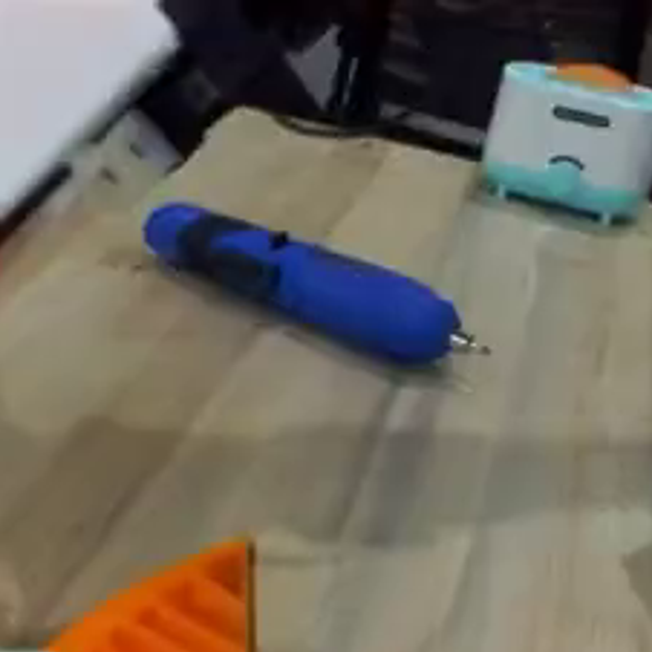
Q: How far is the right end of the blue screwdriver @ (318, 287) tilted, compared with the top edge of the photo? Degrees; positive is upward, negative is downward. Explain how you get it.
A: Ends: right (488, 352); left (146, 223)
Result: -21
